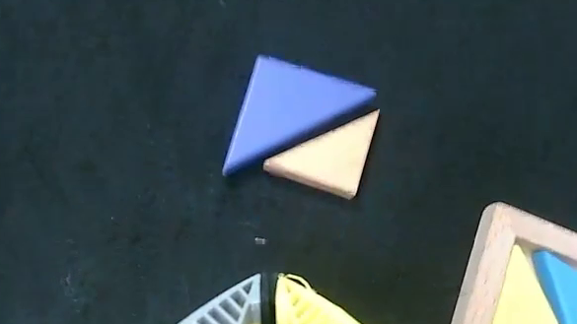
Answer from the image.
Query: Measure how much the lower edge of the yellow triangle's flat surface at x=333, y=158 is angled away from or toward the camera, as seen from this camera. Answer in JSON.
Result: {"direction": "toward", "degrees": 21}
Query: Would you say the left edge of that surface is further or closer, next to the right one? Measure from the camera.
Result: closer
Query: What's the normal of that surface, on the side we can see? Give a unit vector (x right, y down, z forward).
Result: [0.11, -0.35, -0.93]
